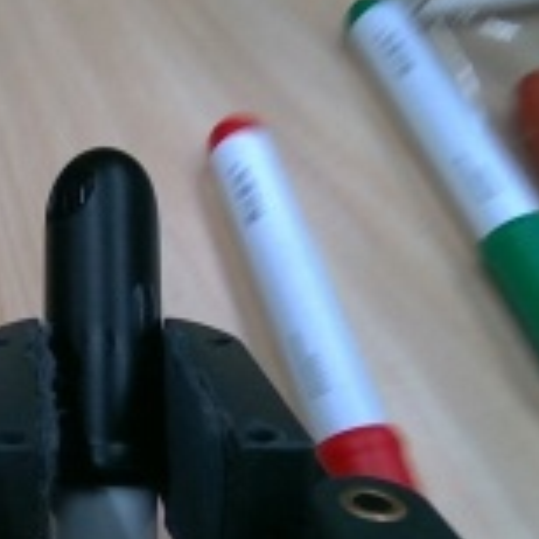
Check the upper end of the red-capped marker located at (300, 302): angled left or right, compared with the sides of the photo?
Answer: left
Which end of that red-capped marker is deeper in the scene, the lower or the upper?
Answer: upper
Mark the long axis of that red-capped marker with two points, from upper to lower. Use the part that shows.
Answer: (230, 116) and (373, 496)
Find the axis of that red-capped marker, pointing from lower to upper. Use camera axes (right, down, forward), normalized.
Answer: (-0.29, -0.81, 0.51)
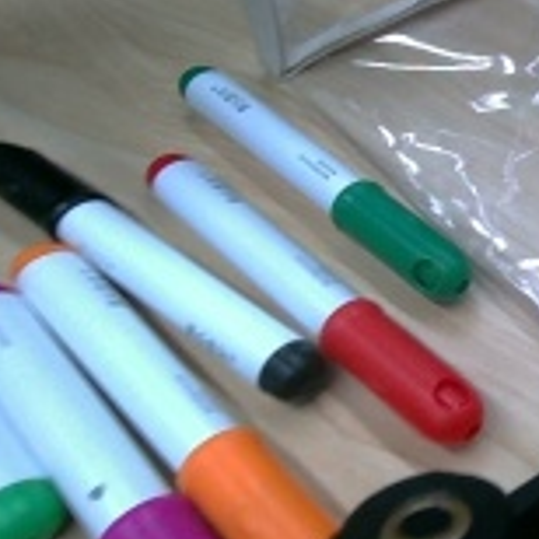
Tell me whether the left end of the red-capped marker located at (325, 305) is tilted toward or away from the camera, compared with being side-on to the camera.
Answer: away
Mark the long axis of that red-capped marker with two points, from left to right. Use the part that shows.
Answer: (157, 158) and (475, 434)
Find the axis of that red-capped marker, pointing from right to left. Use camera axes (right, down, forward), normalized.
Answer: (-0.53, -0.53, 0.67)
